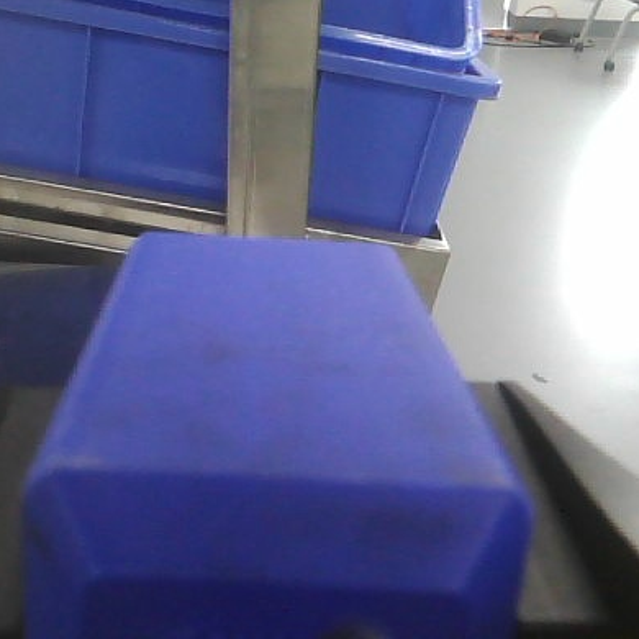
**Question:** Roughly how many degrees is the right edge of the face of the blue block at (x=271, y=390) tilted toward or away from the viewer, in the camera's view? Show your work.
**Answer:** Normal (right, down, forward): x=0.08, y=-0.87, z=-0.48
Result: away by 6°

